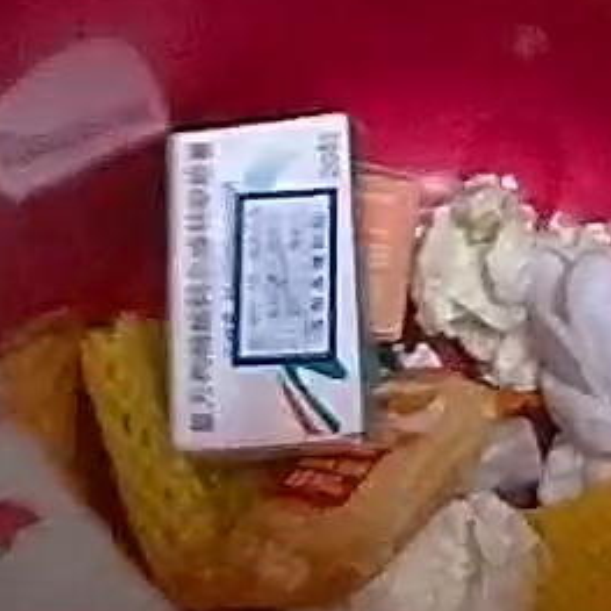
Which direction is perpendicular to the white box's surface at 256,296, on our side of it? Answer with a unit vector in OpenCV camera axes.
(-0.01, -0.25, -0.97)

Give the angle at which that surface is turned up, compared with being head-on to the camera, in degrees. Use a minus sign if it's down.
15

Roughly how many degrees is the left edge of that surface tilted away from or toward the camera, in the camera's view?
Away by 2 deg.

